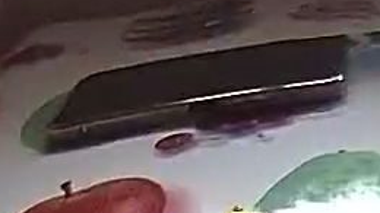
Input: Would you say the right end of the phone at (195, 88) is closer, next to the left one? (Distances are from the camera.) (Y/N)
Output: Y
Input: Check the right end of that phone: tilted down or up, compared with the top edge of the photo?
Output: Up
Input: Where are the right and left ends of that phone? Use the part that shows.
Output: (349, 68) and (42, 118)
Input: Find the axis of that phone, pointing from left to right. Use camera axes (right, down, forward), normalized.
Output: x=0.97, y=-0.11, z=-0.22
